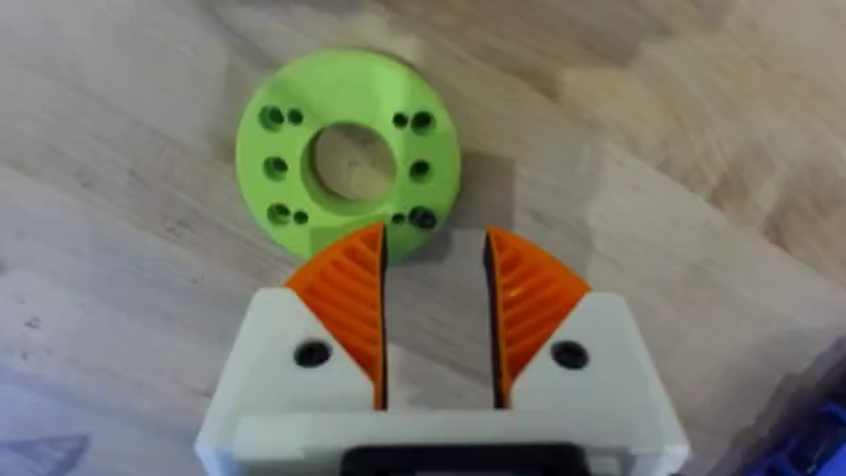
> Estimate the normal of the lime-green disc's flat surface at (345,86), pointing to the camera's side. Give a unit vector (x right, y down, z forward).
[0.03, 0.40, -0.92]
